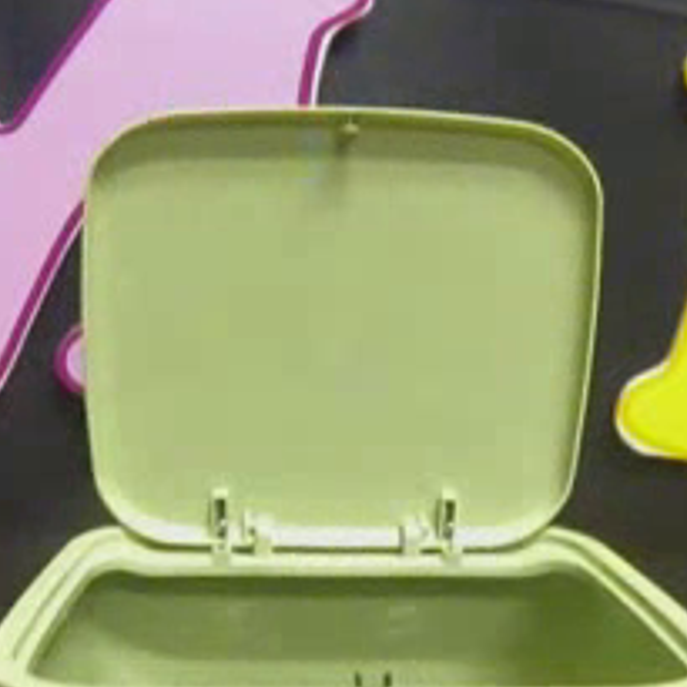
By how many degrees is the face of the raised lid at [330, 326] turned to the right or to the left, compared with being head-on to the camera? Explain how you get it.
Normal (right, down, forward): (0.08, 0.05, -1.00)
Result: to the right by 4 degrees
